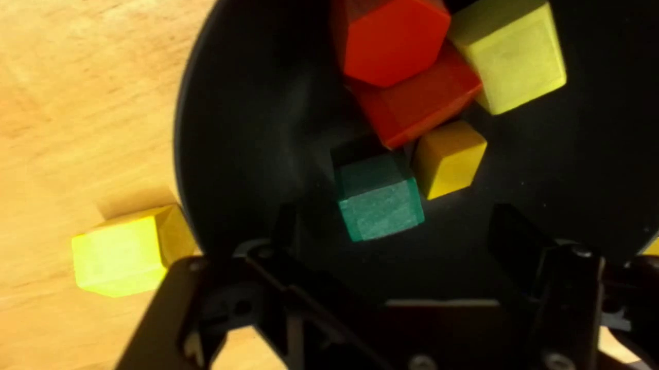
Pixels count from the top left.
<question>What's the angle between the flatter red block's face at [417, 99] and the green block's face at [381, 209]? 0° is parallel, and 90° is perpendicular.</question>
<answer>39°</answer>
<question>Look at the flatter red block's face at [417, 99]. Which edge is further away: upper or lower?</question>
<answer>upper</answer>
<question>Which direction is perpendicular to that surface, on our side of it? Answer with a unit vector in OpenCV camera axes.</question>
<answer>[-0.29, -0.13, -0.95]</answer>
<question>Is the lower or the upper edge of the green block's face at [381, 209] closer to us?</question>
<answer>upper</answer>
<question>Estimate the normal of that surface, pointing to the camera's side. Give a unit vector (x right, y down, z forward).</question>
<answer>[0.04, 0.44, -0.90]</answer>
